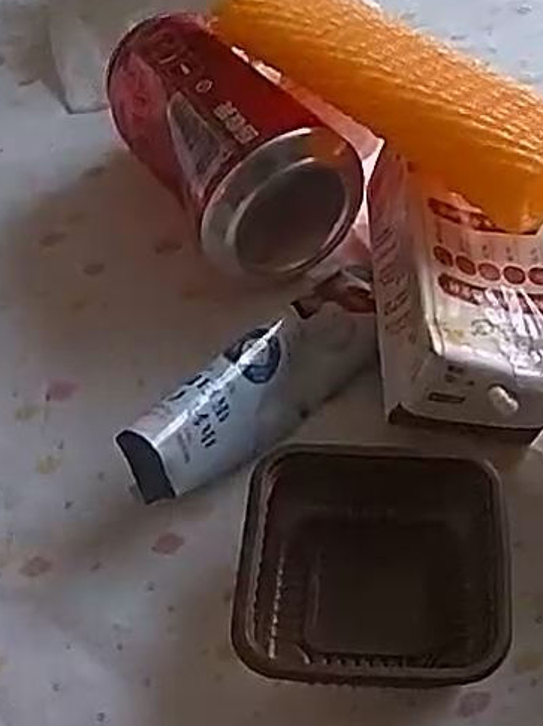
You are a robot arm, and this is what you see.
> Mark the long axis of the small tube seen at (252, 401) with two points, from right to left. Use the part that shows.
(370, 313) and (133, 486)
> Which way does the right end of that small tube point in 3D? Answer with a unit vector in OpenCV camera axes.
[0.65, -0.47, 0.60]
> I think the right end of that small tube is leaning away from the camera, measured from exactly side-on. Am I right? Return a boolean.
True
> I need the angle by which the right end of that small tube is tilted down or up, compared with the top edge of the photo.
Up by 36°
